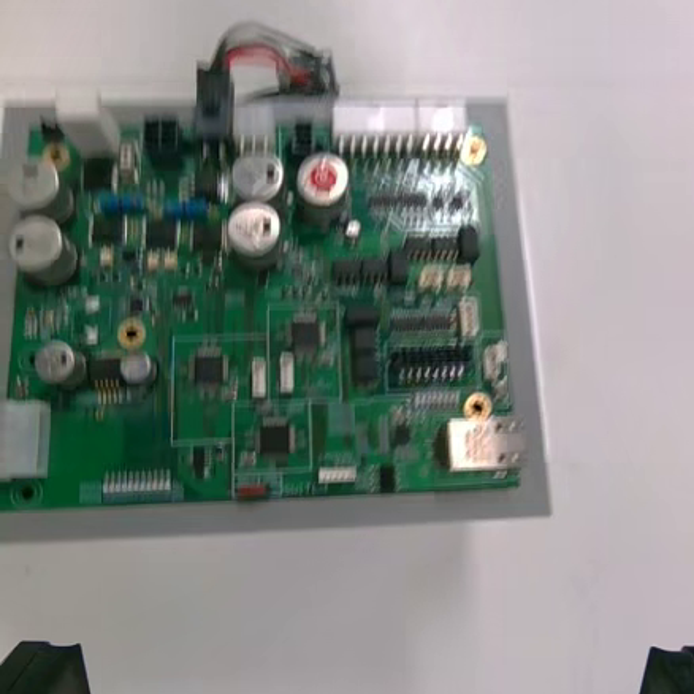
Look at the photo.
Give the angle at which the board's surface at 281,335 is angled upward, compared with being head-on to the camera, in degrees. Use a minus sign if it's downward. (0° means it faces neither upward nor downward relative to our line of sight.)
14
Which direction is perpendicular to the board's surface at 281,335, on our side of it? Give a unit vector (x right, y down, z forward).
(0.02, -0.22, -0.98)
